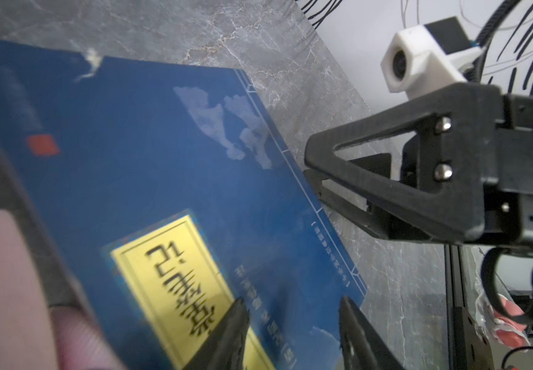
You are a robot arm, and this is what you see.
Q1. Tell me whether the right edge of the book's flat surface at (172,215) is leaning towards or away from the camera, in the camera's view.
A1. away

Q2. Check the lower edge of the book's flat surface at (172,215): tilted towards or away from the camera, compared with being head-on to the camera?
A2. towards

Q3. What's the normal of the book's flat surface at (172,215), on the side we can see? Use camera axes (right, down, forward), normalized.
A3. [0.51, -0.39, -0.77]

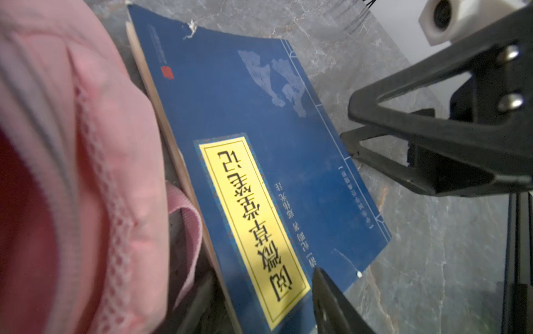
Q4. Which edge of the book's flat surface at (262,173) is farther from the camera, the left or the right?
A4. right

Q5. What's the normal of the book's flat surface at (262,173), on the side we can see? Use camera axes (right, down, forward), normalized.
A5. [0.45, -0.37, -0.81]

